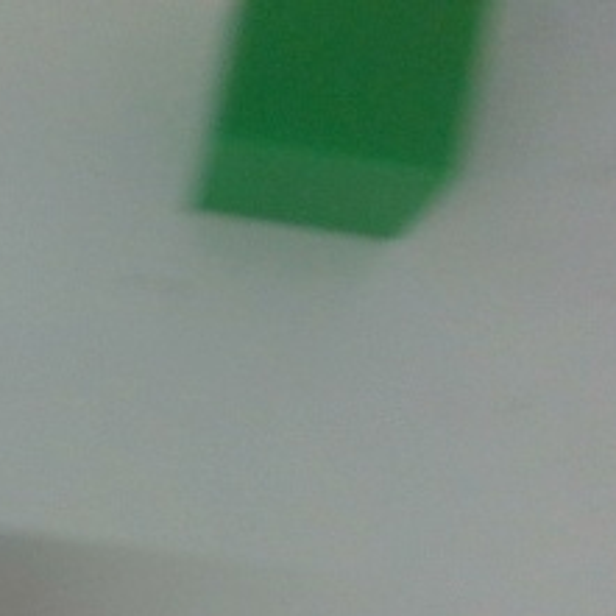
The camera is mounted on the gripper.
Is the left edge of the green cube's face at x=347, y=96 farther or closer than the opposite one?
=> Closer
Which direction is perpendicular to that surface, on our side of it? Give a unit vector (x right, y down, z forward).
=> (0.15, -0.03, -0.99)
